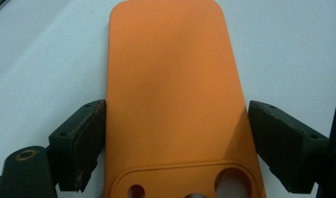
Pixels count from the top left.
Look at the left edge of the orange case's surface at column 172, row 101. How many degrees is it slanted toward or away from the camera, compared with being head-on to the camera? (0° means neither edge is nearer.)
Toward by 4°.
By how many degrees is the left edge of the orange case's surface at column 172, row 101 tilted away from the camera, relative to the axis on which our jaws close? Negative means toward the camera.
0
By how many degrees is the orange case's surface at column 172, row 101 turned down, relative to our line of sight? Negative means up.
-20
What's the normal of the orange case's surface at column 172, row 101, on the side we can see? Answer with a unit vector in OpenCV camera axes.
(0.04, -0.36, -0.93)
